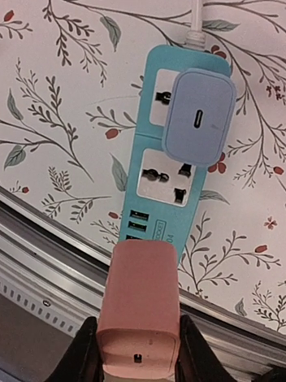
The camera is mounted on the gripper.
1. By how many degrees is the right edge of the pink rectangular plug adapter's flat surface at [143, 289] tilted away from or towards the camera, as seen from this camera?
away from the camera by 4 degrees
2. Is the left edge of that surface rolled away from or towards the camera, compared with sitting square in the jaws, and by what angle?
towards the camera by 3 degrees
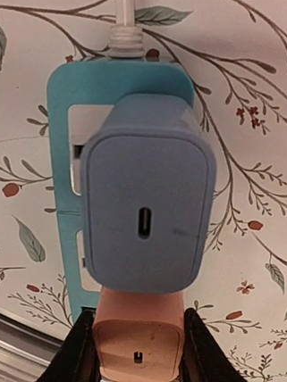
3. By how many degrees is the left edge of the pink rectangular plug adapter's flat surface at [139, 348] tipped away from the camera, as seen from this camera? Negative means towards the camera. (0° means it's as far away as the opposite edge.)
5
